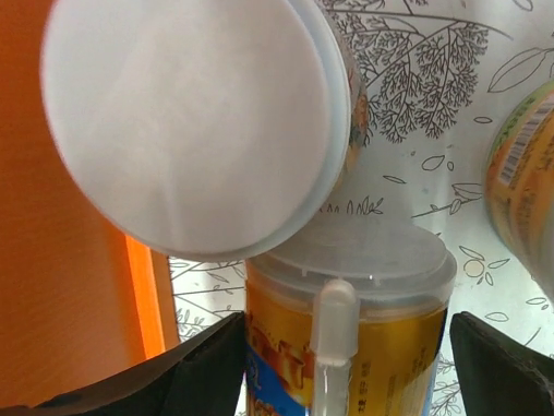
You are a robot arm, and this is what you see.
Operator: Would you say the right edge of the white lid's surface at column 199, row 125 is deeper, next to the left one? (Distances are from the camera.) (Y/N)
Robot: N
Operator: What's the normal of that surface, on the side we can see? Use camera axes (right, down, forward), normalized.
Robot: (-0.26, 0.22, -0.94)
